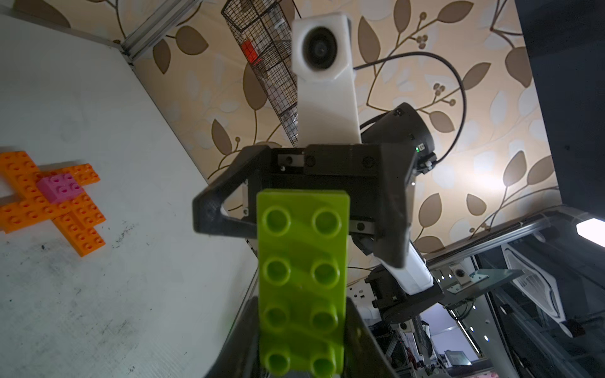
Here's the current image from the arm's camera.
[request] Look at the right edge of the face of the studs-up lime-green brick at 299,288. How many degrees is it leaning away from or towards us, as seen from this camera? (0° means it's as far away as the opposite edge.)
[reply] Towards by 3 degrees
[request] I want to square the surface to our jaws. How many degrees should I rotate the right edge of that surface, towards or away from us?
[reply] Turn it away from us by 2 degrees
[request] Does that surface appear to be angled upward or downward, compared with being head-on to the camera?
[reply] Down
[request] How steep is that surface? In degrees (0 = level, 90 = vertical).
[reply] 80 degrees
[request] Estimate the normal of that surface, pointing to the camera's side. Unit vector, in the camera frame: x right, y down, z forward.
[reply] (-0.02, 0.12, -0.99)
